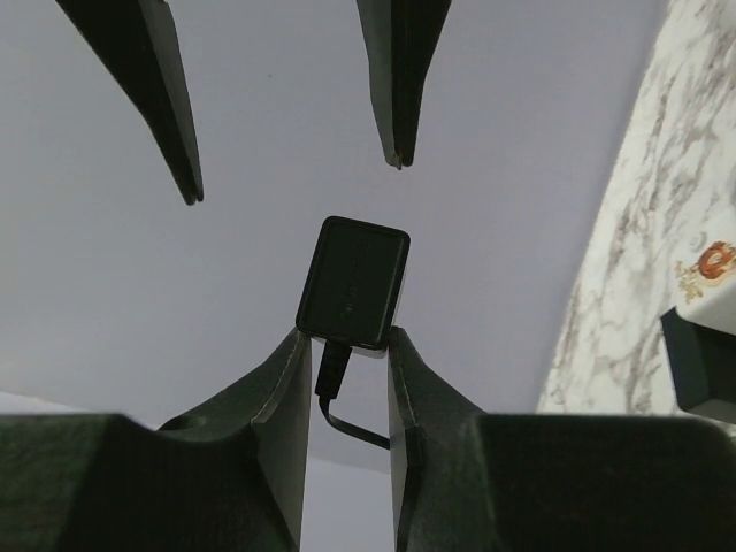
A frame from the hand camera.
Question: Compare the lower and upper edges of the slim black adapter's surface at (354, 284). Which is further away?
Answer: the upper edge

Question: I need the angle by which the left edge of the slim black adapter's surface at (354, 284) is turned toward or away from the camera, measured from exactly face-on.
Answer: 2 degrees away from the camera

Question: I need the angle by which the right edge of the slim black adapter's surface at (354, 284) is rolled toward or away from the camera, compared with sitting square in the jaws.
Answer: 0 degrees

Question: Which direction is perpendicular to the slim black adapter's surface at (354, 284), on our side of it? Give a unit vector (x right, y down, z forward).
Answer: x=0.00, y=-0.29, z=-0.96

